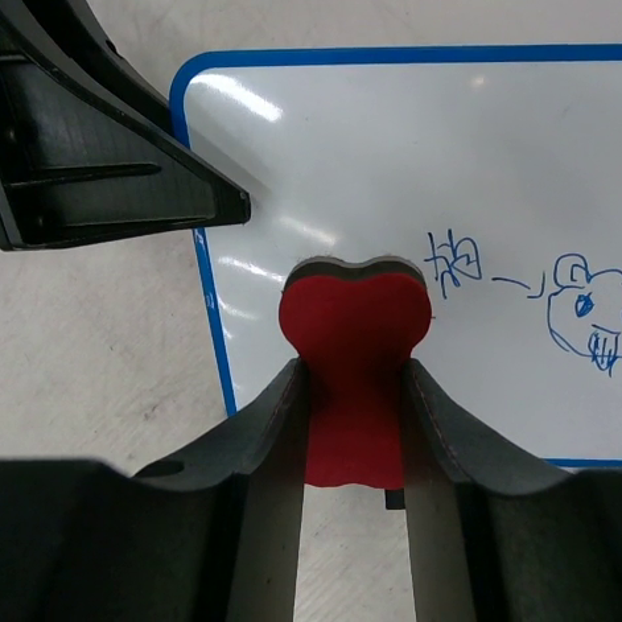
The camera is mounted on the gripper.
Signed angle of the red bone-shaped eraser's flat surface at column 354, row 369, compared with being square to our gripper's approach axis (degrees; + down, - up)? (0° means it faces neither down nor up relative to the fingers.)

-22

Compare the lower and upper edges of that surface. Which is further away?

The lower edge.

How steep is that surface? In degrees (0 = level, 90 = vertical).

37 deg.

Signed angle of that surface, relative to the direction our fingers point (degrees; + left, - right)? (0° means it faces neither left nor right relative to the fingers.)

-2

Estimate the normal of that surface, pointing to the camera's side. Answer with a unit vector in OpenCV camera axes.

[-0.06, 0.47, -0.88]

